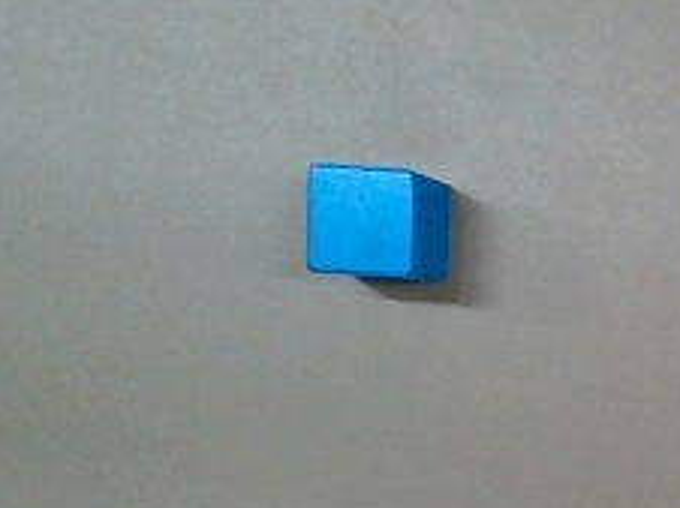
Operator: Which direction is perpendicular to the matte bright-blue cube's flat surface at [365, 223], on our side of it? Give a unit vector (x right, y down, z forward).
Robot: (-0.37, -0.03, -0.93)
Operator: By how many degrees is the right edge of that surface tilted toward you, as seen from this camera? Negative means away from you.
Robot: 20
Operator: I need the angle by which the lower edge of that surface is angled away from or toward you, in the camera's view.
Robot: Toward me by 3°.
